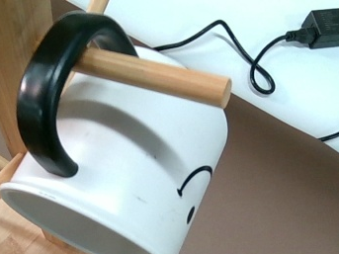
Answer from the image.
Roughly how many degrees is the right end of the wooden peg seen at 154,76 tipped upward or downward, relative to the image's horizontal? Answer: 14° downward
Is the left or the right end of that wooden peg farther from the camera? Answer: the left end
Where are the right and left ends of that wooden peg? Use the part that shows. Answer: 230,95 and 76,57
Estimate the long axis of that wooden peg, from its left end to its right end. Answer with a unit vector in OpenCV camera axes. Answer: x=0.88, y=0.25, z=-0.39
